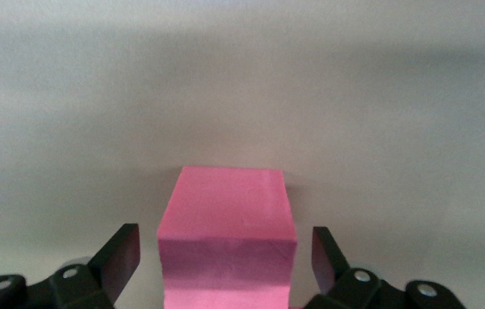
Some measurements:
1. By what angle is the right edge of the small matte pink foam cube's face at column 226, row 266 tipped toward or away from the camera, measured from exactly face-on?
Toward by 4°
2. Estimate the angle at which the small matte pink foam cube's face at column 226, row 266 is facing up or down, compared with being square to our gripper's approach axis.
Down by 17°
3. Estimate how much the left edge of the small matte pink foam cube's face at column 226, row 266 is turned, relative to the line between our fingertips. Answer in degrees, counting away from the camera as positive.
0
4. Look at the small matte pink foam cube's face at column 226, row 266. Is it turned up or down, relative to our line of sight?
Down
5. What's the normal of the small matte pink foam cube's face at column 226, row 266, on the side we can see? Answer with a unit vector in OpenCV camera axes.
[-0.01, 0.45, -0.89]
